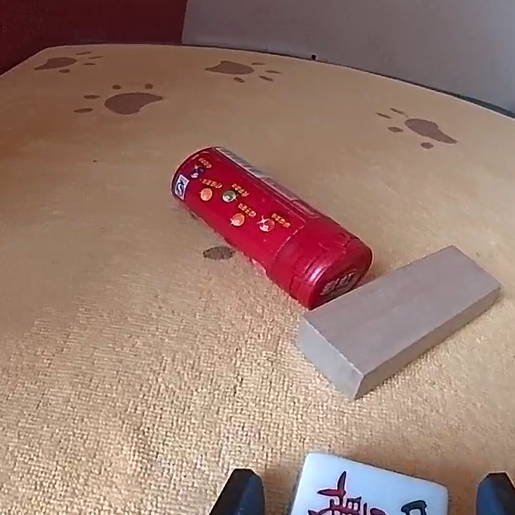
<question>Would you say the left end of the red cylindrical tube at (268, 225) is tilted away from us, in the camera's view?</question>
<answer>Yep.</answer>
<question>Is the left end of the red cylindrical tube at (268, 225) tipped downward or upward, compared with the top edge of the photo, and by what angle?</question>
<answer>Up by 38°.</answer>
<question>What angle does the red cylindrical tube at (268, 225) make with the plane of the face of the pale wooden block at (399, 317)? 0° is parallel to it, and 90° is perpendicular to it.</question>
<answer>2°.</answer>
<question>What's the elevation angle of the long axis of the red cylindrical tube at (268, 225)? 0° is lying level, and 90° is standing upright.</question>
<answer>0°.</answer>
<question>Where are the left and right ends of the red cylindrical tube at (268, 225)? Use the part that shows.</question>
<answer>(184, 160) and (351, 292)</answer>
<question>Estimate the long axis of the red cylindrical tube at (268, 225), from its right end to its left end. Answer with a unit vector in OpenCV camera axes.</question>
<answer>(-0.64, -0.54, 0.55)</answer>
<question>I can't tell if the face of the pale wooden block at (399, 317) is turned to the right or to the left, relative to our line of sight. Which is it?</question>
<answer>Right.</answer>
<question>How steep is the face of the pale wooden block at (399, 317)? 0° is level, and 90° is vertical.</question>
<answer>3°.</answer>
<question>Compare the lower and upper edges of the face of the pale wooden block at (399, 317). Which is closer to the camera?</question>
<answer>Lower.</answer>
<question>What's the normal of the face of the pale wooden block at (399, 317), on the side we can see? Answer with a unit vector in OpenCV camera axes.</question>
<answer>(0.14, -0.75, -0.65)</answer>
